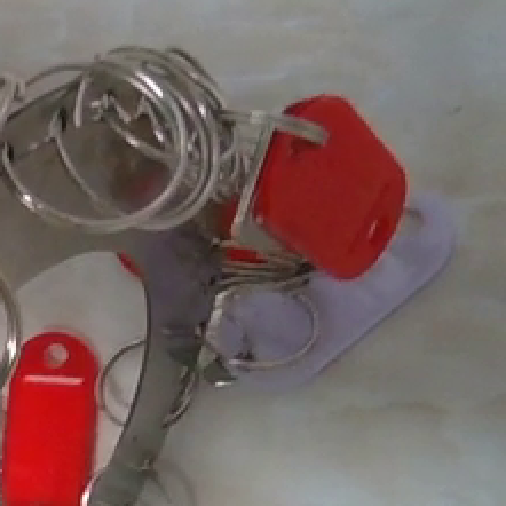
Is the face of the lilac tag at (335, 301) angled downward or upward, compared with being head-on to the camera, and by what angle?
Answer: 12 deg up
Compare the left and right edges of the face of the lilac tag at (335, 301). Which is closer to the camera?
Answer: Right
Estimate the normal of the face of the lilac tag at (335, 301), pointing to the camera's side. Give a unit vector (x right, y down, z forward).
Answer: [-0.31, -0.24, -0.92]
